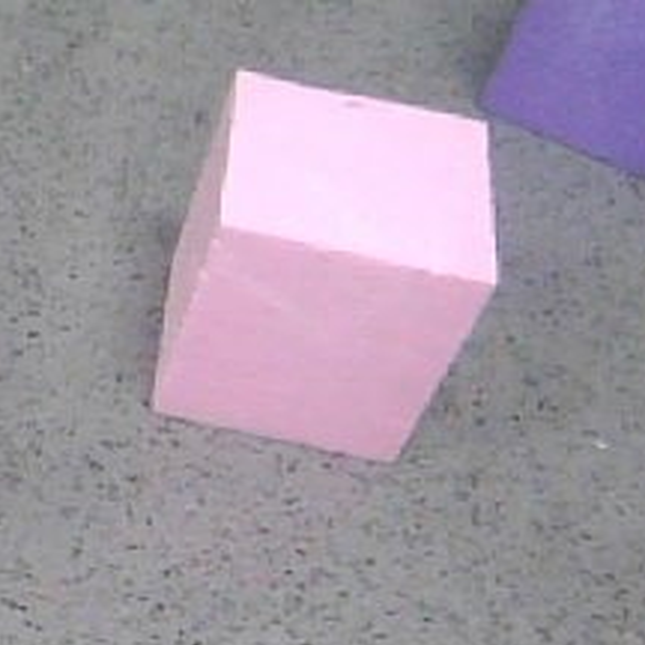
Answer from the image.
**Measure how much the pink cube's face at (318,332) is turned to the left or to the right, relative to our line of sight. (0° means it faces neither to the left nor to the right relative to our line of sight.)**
Left by 2°

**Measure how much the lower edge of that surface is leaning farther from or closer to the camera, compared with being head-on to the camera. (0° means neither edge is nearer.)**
Farther by 41°

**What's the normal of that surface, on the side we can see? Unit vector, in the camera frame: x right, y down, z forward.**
[-0.02, 0.65, -0.76]

